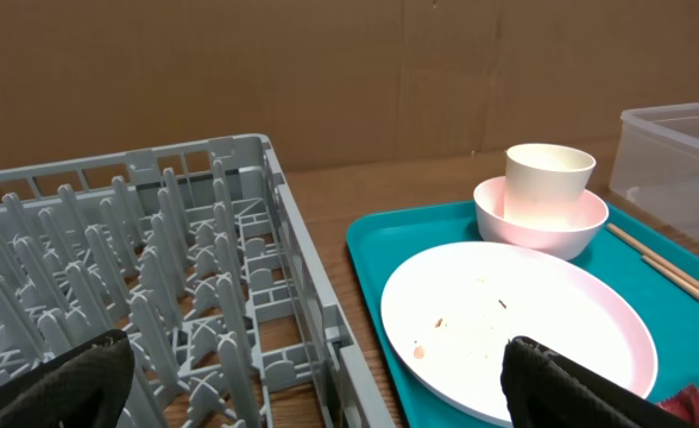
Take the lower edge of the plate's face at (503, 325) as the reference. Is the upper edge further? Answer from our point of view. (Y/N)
Y
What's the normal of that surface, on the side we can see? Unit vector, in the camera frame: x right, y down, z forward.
x=-0.04, y=-0.85, z=-0.53
